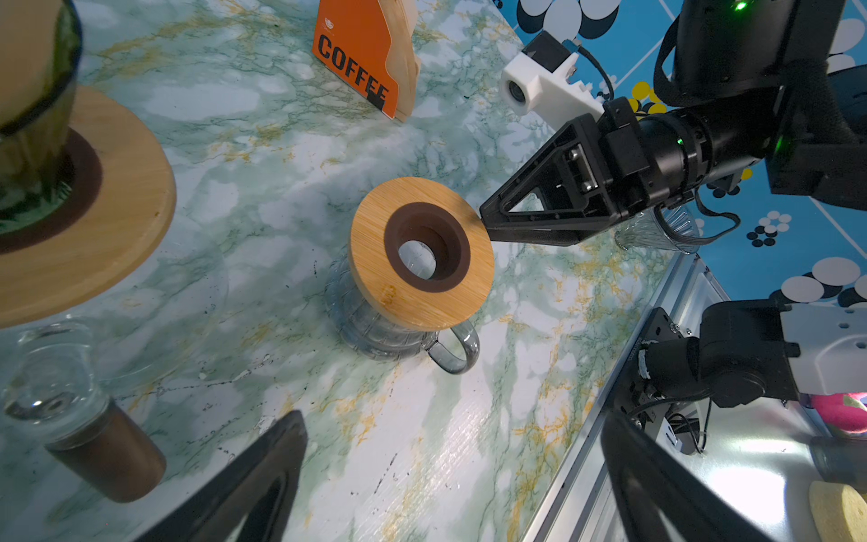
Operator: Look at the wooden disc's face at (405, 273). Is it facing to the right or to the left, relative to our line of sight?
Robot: Right
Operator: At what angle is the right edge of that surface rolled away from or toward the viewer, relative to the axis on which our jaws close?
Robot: 26 degrees away
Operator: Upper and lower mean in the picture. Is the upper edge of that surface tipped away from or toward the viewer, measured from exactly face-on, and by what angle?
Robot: 20 degrees away
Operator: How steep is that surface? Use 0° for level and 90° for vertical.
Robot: 0 degrees
